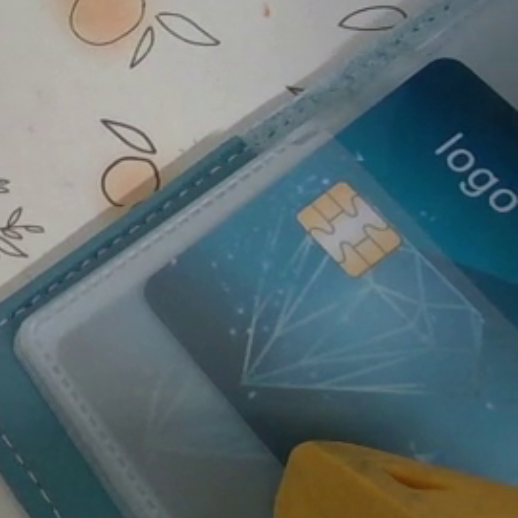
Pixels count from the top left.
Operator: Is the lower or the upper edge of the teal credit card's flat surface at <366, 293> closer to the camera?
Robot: the lower edge
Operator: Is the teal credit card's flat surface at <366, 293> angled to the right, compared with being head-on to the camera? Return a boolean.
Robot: true
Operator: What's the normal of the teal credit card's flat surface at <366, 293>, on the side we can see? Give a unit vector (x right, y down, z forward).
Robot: x=0.21, y=-0.18, z=-0.96
